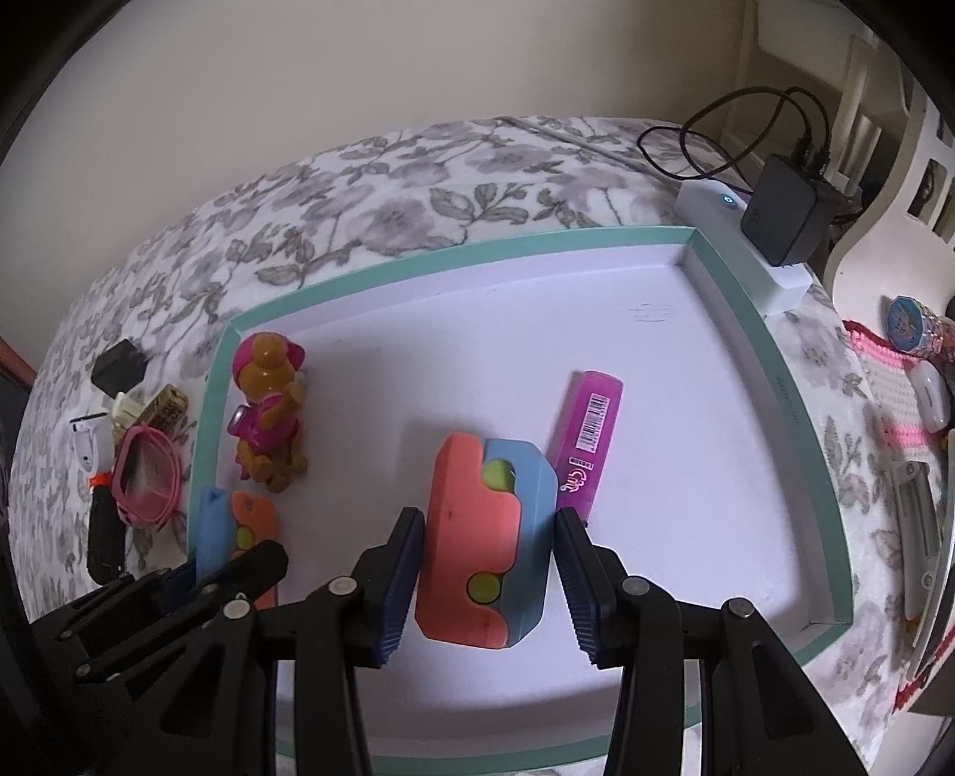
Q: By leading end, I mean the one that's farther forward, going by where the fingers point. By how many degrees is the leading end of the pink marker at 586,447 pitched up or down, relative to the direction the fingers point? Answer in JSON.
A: {"direction": "up", "degrees": 52}
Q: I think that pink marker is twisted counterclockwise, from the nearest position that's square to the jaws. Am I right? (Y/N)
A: N
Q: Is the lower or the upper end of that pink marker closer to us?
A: The lower end.
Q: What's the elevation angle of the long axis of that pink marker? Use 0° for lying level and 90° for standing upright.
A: 2 deg.
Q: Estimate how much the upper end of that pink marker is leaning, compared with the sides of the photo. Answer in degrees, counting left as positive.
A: -14
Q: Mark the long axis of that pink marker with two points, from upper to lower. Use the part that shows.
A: 603,373 and 566,520
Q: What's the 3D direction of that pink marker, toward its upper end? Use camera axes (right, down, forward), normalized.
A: (0.34, -0.83, 0.45)
